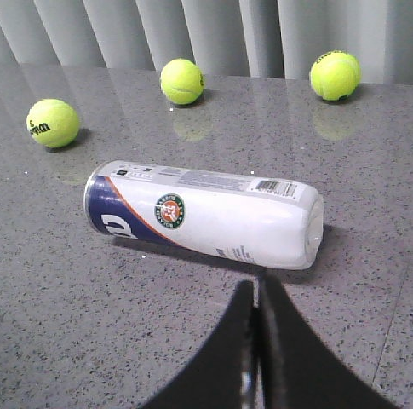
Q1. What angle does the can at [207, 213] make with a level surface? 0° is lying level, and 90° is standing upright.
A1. 1°

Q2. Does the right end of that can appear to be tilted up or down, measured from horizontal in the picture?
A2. down

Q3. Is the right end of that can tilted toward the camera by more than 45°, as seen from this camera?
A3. no

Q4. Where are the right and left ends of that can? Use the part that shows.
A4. [322, 233] and [84, 191]

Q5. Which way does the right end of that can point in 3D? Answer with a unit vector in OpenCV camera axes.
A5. x=0.88, y=0.15, z=-0.45

